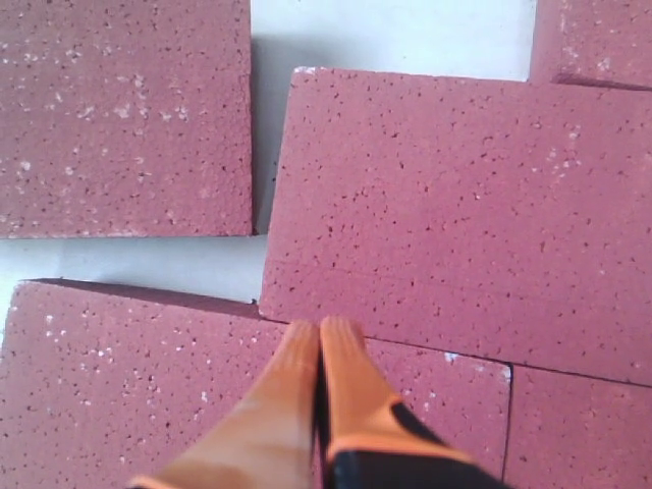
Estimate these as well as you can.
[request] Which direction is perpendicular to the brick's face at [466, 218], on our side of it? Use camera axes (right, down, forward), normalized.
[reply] (-0.14, -0.05, -0.99)
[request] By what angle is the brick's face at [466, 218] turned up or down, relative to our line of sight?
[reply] 6° up.
